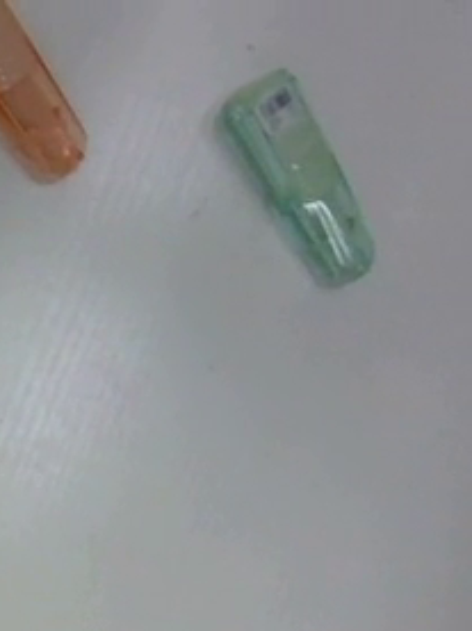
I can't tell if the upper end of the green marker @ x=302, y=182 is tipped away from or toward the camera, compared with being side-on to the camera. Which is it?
Toward
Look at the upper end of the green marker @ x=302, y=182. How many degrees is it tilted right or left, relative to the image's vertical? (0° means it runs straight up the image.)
Left by 28 degrees
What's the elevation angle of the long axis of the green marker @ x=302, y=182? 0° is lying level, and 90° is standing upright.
3 degrees
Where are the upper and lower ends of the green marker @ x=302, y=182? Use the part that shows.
x=249, y=84 and x=355, y=279
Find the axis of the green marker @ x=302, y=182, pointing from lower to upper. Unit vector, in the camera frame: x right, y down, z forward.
x=-0.47, y=-0.81, z=-0.35
